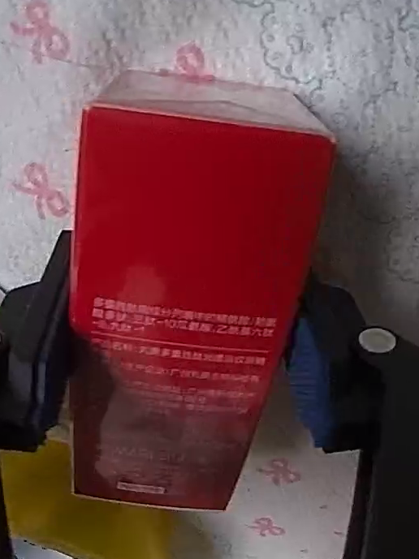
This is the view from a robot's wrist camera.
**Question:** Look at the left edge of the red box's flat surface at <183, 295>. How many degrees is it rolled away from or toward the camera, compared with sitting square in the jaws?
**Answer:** away by 2 degrees

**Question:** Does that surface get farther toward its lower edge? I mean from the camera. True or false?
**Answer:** true

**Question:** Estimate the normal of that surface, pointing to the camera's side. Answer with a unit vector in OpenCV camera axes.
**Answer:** (0.04, 0.53, -0.85)

